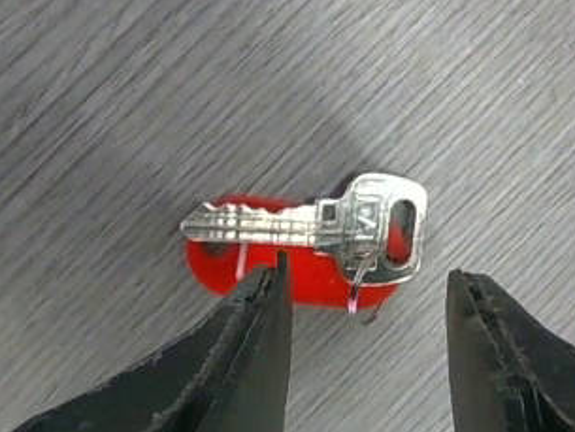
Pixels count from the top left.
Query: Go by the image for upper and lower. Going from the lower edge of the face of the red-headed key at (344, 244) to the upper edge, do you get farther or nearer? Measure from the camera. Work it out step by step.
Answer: Normal (right, down, forward): (0.23, 0.13, -0.96)
Result: Nearer.
